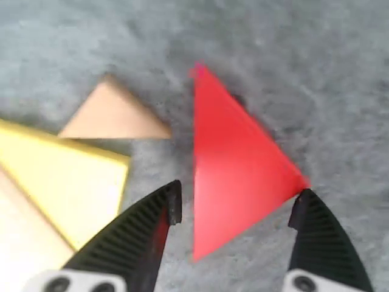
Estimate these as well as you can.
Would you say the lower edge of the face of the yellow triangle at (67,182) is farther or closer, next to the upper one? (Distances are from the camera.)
Farther.
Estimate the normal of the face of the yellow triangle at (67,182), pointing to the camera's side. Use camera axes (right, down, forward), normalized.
x=-0.06, y=0.37, z=-0.93
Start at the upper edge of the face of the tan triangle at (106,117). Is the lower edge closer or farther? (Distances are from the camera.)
Farther.
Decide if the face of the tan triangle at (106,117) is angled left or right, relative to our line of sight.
Left.
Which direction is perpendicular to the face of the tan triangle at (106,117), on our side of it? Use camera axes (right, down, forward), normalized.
x=-0.08, y=0.51, z=-0.86
